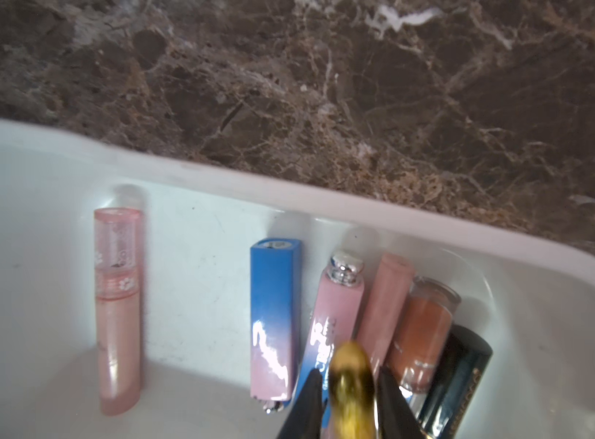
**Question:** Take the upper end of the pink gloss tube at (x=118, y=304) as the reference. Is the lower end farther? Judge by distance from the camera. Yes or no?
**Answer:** yes

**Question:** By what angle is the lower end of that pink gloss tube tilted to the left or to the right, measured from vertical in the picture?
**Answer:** 2° right

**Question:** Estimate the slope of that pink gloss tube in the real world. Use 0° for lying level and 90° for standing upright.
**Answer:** 1°

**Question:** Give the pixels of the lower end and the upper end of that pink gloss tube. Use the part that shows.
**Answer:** (x=122, y=412) and (x=115, y=207)

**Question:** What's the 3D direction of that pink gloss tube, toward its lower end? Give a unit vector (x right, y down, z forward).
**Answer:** (-0.08, 0.98, 0.19)

